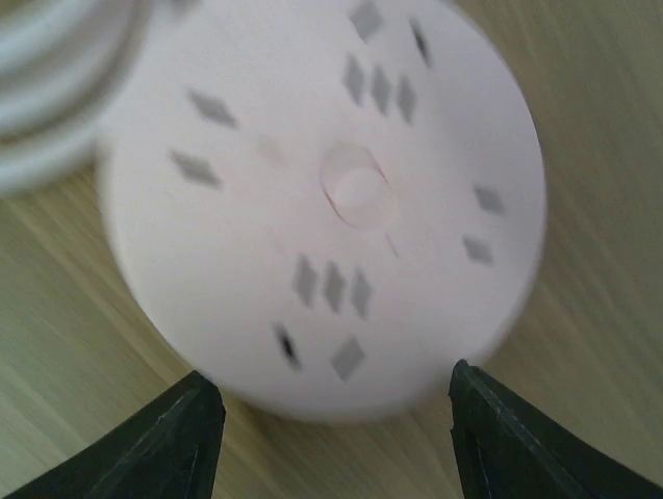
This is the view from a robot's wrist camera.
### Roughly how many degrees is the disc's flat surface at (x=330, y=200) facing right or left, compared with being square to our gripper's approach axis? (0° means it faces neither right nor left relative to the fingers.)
19° right

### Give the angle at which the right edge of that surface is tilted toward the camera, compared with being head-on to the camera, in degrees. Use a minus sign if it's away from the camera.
-16

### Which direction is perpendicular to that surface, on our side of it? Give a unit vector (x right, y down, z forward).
[0.28, -0.03, -0.96]

